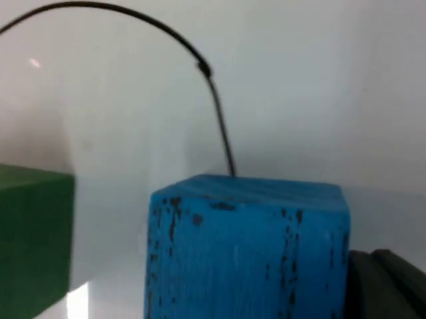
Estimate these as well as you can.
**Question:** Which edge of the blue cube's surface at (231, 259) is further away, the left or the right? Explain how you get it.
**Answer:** Normal (right, down, forward): (-0.24, -0.03, -0.97)
Result: left

